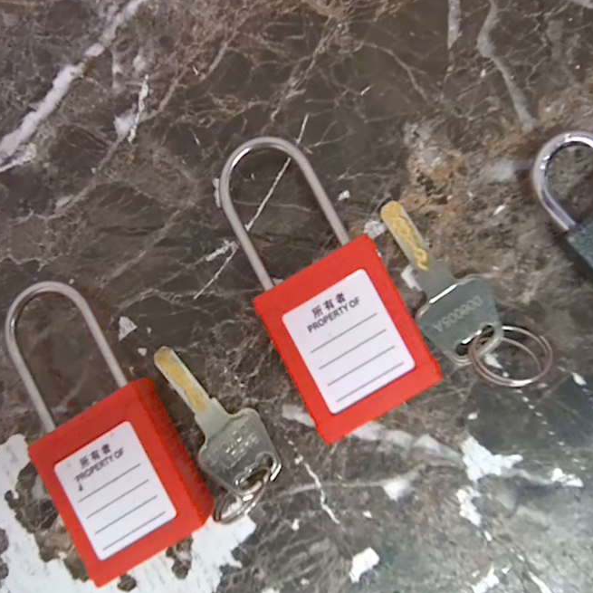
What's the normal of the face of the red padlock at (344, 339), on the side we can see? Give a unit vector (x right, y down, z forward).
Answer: (-0.03, -0.04, -1.00)
